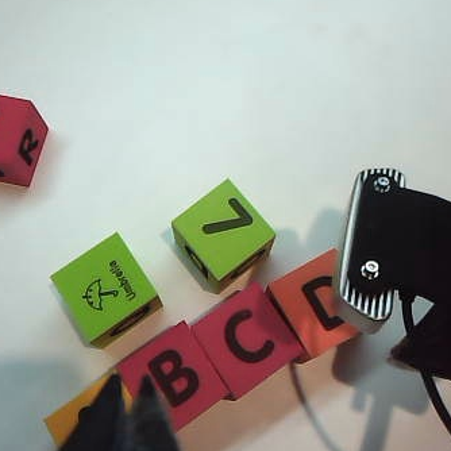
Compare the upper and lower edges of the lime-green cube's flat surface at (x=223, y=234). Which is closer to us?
lower
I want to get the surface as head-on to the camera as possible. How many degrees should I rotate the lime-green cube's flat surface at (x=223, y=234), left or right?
turn it 1 degree left
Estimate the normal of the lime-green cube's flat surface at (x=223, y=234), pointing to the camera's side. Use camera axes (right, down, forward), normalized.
[0.03, -0.26, -0.97]
